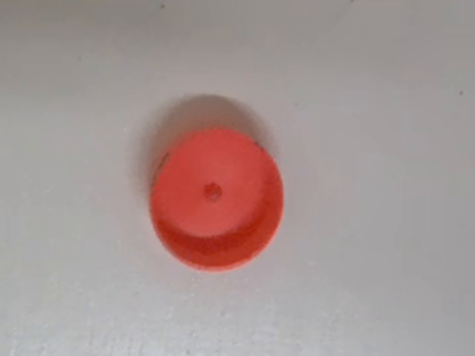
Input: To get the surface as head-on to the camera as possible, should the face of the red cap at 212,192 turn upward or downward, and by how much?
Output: turn it 15° upward
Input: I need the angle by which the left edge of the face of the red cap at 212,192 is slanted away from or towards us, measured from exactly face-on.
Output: 6° towards us
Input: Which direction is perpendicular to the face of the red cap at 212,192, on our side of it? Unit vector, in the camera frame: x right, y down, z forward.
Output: [0.14, 0.24, -0.96]
